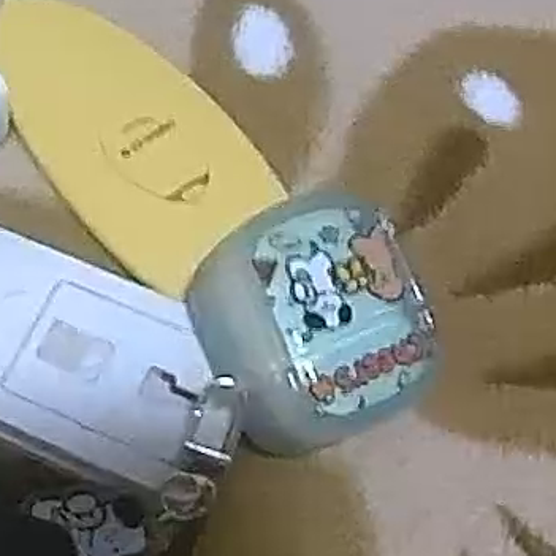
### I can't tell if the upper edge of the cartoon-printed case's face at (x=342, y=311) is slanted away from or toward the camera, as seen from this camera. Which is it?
away

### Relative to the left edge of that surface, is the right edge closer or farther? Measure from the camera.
farther

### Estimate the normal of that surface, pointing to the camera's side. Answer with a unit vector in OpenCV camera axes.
(0.40, -0.42, -0.81)

